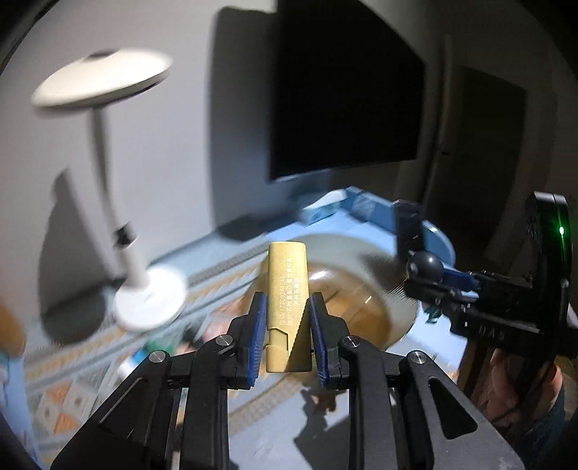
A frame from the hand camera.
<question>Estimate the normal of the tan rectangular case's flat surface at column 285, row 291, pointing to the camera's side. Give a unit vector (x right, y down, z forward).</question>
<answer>(0.06, -0.61, -0.79)</answer>
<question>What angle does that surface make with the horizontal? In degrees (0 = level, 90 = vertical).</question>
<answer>19 deg</answer>
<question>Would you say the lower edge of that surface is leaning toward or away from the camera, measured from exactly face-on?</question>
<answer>toward the camera</answer>
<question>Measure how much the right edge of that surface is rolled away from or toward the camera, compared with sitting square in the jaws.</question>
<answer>away from the camera by 2 deg</answer>
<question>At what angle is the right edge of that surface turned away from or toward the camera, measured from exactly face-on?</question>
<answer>away from the camera by 3 deg</answer>
